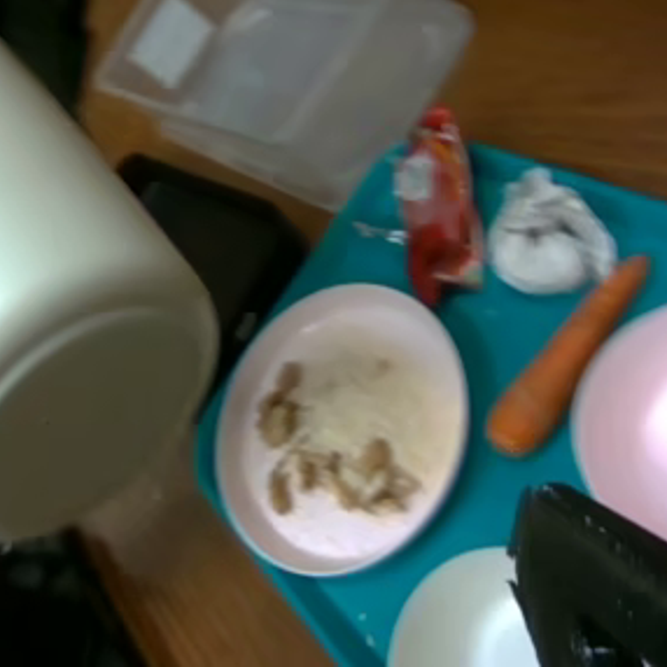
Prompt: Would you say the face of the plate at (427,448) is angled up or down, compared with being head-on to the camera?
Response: up

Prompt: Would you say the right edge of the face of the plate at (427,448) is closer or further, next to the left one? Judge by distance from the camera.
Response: closer

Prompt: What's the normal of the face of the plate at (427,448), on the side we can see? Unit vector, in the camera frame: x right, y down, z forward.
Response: [-0.58, -0.36, -0.73]

